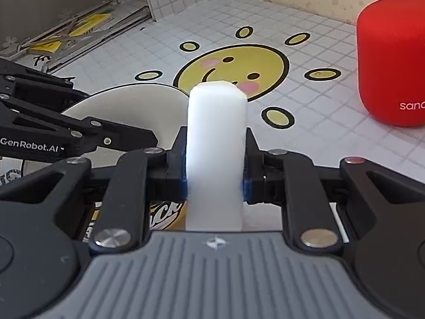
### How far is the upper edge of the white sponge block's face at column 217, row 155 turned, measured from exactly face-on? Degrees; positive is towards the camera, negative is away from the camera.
7

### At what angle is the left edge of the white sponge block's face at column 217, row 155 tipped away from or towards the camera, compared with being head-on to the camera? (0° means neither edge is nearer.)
1 degree away from the camera

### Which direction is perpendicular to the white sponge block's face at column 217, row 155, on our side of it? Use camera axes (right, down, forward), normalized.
x=-0.03, y=0.14, z=-0.99

